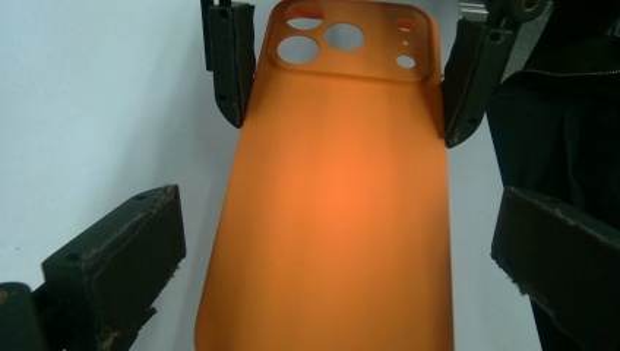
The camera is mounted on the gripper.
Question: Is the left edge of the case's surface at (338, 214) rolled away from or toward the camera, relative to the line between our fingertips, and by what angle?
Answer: 2 degrees toward

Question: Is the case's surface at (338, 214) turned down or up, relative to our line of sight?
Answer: up

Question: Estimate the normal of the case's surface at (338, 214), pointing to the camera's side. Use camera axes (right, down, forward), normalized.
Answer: [0.04, -0.41, -0.91]

